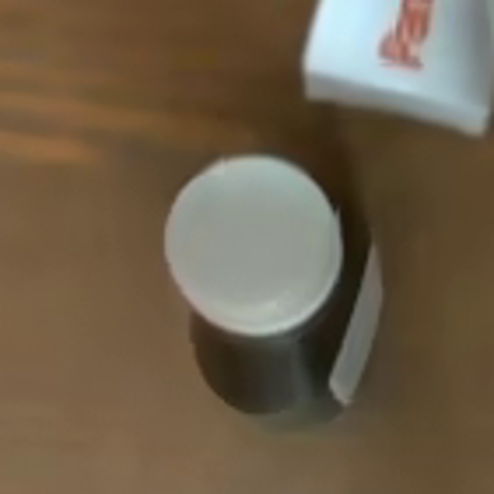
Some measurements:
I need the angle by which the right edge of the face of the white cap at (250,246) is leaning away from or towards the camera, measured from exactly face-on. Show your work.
Normal (right, down, forward): x=-0.12, y=-0.21, z=-0.97
Result: Towards by 7°.
